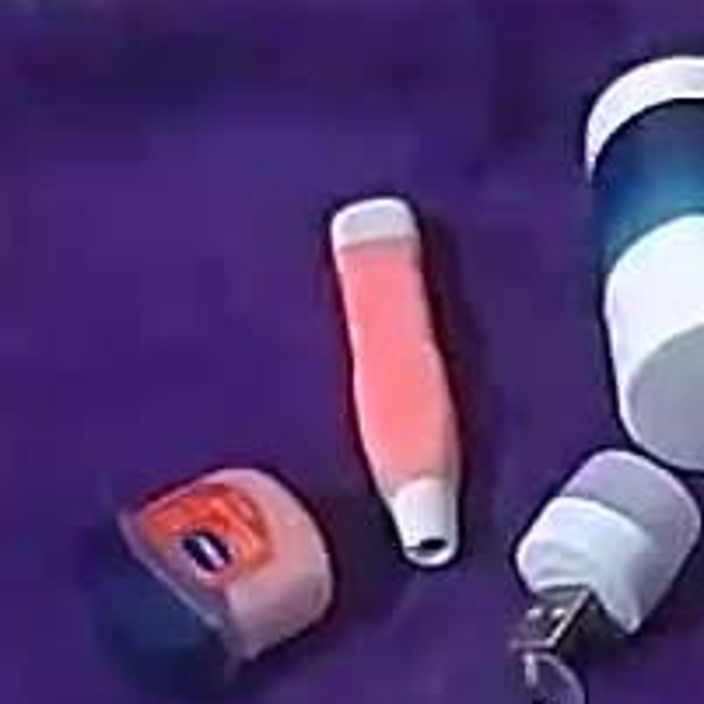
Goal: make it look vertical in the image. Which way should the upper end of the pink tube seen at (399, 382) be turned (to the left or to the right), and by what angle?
turn it 11° right

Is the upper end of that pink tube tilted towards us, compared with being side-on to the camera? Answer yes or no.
no

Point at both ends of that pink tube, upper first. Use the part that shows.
(365, 199) and (434, 565)

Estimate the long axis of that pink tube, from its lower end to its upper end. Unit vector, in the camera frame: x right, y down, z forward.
x=-0.12, y=-0.67, z=0.73

